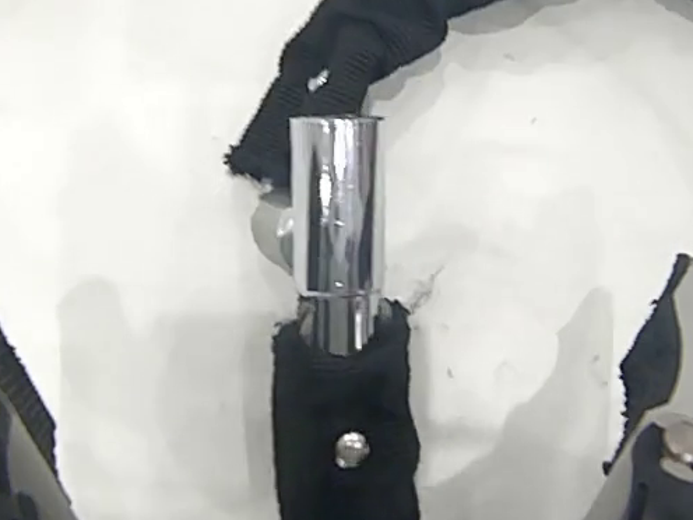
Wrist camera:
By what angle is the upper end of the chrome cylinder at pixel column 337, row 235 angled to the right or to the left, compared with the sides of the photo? 4° left
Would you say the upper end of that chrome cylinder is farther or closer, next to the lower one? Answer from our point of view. closer
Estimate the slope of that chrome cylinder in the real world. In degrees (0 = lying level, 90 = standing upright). 25°
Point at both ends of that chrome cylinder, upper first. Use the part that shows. column 329, row 116 and column 346, row 355
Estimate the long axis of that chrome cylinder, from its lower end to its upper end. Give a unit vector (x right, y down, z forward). [-0.07, -0.97, -0.25]
